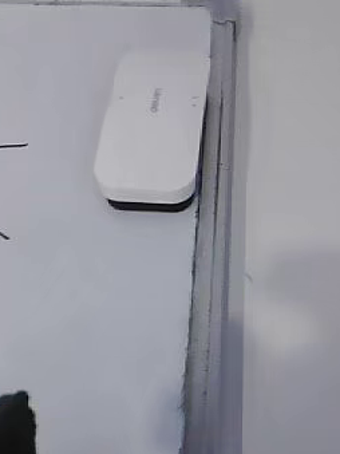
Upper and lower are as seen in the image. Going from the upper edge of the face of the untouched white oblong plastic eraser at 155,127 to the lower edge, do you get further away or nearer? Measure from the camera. Nearer
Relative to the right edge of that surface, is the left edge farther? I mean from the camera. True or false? True
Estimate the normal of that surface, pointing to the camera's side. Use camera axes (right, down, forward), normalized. x=-0.10, y=-0.63, z=-0.77
